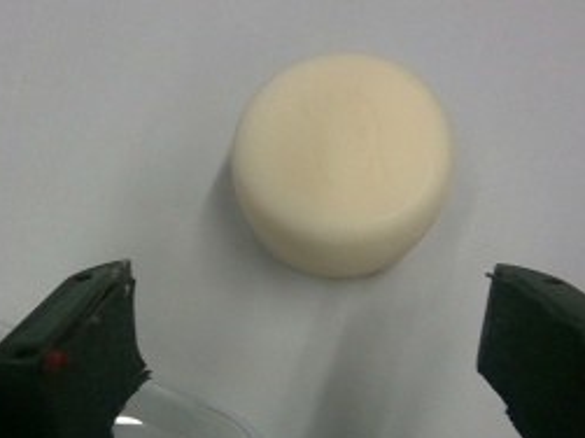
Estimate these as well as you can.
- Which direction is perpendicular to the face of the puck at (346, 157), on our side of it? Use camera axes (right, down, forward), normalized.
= (-0.03, -0.37, -0.93)
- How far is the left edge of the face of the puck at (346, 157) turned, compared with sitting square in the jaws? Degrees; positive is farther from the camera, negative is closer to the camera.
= 5
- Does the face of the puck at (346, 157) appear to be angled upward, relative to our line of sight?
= yep
